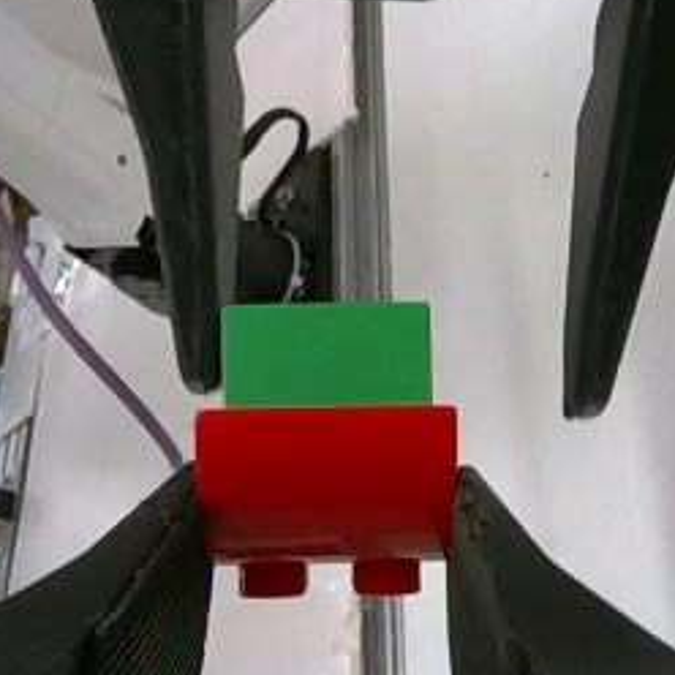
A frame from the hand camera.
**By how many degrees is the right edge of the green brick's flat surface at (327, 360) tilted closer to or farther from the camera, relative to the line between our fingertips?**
4 degrees farther

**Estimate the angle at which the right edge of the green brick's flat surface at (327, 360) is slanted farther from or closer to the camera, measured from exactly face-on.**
1 degree farther

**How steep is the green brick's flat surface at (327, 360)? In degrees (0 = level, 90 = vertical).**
56 degrees

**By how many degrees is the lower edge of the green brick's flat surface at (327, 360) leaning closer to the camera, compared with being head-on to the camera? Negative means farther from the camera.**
12

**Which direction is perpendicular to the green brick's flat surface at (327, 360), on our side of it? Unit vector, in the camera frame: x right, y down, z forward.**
(0.03, -0.23, -0.97)

